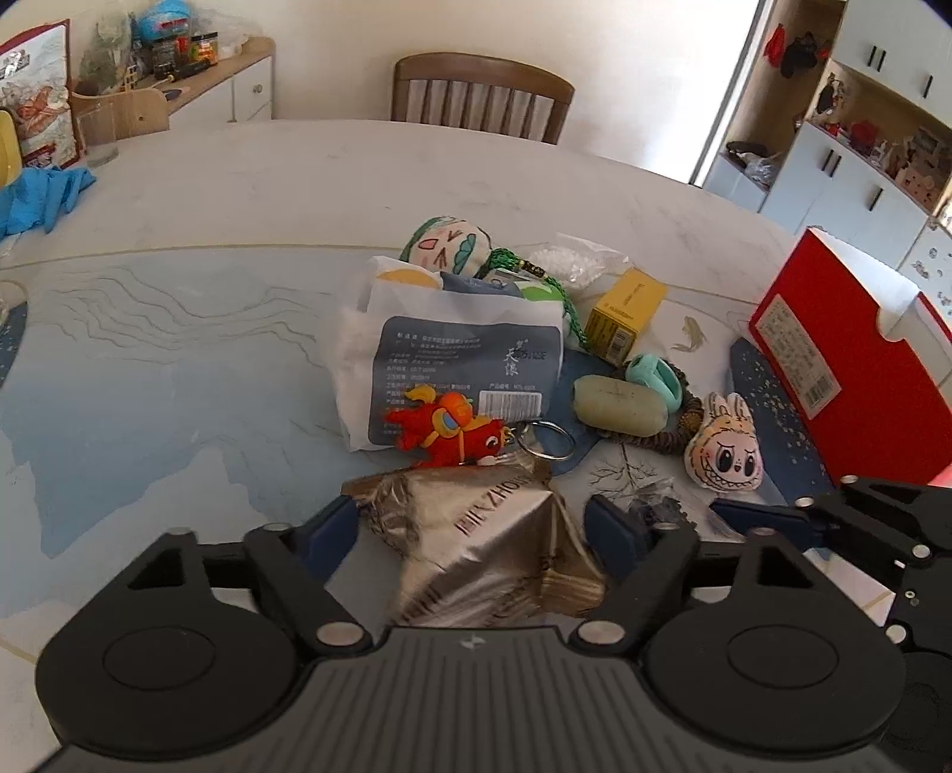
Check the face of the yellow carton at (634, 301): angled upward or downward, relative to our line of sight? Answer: Up.
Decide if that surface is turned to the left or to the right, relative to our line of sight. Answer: Right.
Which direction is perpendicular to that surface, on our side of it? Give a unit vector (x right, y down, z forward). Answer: x=0.18, y=-0.63, z=-0.75
